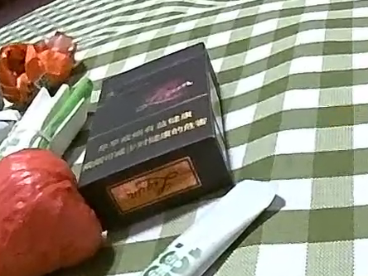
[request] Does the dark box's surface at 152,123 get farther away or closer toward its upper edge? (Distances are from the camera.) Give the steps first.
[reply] Normal (right, down, forward): x=-0.36, y=-0.79, z=-0.49
Result: farther away
